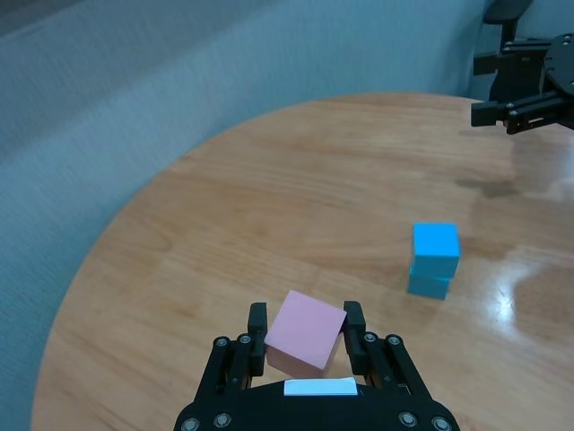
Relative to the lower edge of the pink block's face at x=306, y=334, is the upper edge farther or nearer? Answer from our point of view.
farther
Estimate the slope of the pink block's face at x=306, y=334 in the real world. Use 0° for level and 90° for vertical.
10°
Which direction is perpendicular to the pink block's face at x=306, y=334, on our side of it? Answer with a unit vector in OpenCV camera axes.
x=-0.02, y=-0.69, z=-0.72
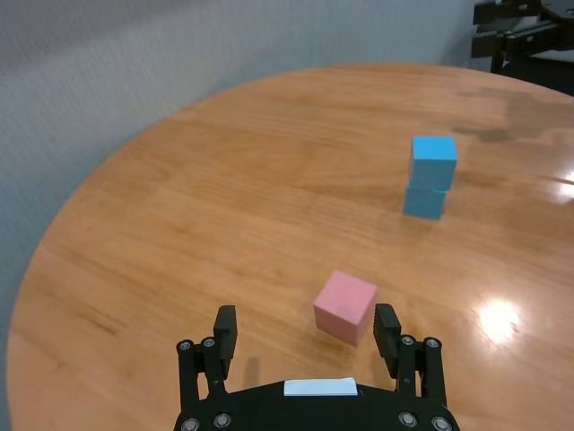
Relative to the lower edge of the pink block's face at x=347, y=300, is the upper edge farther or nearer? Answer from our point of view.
farther
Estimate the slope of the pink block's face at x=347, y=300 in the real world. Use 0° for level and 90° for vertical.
1°
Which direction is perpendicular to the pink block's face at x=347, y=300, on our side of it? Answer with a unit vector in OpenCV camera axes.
x=-0.13, y=-0.71, z=-0.70
